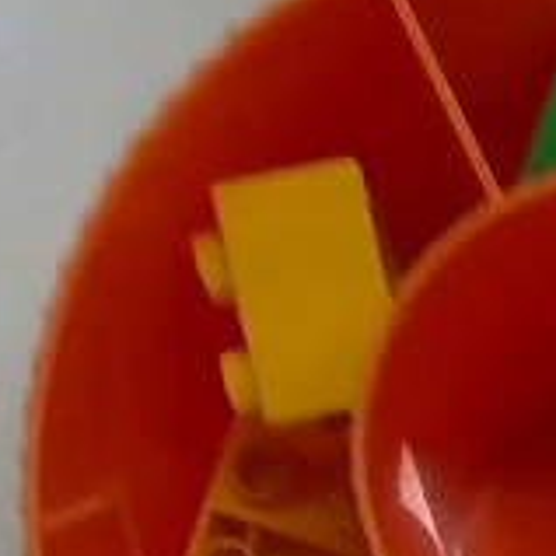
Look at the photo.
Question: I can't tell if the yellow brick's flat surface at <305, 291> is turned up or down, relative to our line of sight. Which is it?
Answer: Up.

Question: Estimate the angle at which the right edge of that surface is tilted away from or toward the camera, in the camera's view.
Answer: 12° toward the camera.

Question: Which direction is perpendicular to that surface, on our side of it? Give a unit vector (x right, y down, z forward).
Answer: (-0.21, -0.31, -0.93)

